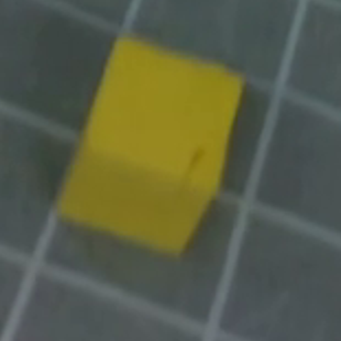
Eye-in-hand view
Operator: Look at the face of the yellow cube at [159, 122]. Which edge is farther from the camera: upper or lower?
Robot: upper
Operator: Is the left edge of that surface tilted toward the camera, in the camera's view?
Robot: yes
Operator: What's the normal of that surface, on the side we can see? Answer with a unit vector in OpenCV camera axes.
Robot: [0.26, -0.45, -0.85]
